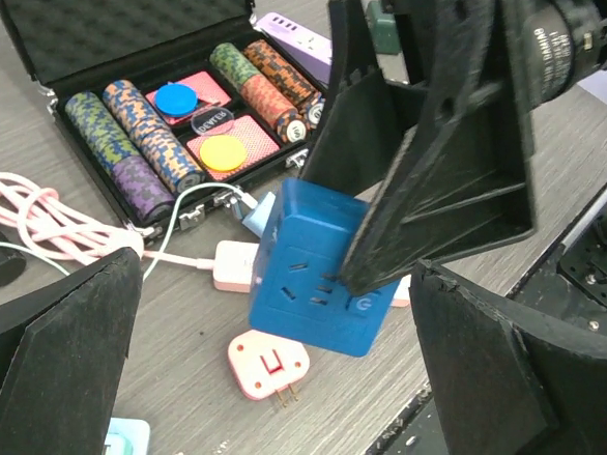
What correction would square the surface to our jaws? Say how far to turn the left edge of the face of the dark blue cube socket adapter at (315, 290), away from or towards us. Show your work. Normal (right, down, forward): x=0.01, y=0.38, z=-0.92
Line between the fingertips: x=1.00, y=0.00, z=0.05
Result: turn it towards us by 2 degrees
